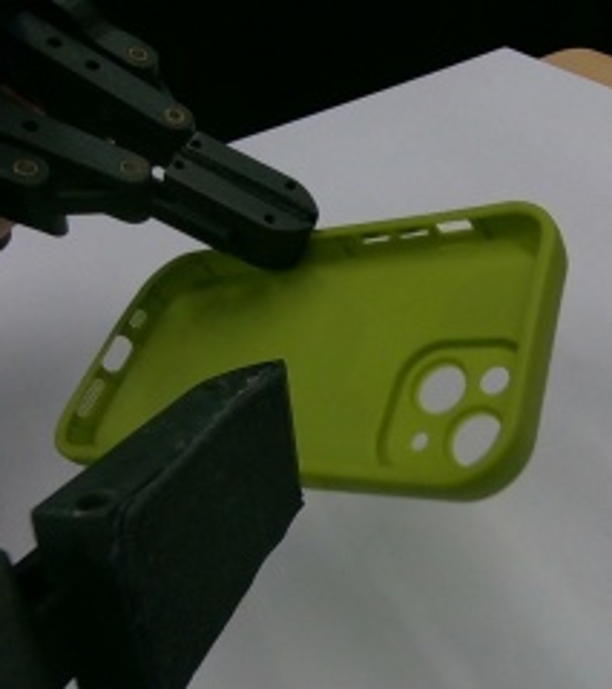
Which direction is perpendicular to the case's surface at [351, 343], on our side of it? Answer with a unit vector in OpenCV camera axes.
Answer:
[-0.62, -0.50, -0.61]
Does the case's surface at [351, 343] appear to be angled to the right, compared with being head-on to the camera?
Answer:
No
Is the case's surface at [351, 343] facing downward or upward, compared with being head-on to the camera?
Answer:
Up
